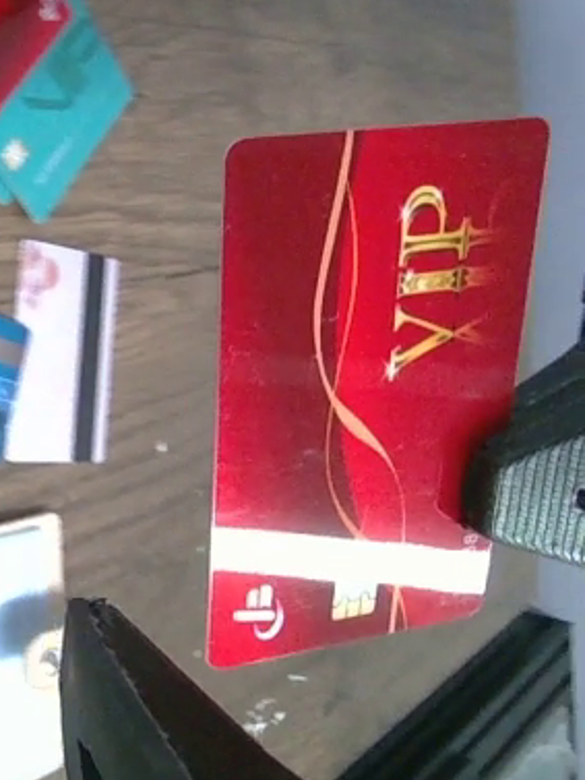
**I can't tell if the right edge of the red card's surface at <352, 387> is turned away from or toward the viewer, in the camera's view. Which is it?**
Away

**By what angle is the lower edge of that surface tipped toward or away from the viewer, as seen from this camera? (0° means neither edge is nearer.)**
20 deg away

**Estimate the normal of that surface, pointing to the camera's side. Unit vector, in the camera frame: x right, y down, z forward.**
(0.51, 0.28, -0.81)

